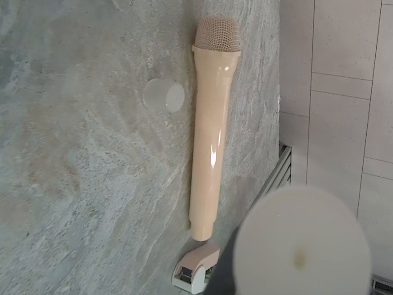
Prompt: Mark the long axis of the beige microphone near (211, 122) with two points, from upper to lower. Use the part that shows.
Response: (221, 16) and (200, 240)

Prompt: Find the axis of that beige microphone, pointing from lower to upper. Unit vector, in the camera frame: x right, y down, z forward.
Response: x=0.05, y=-0.88, z=-0.46

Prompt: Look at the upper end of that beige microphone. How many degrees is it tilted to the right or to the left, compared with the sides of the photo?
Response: 5° right

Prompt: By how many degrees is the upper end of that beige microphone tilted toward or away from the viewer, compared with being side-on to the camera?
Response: 26° toward

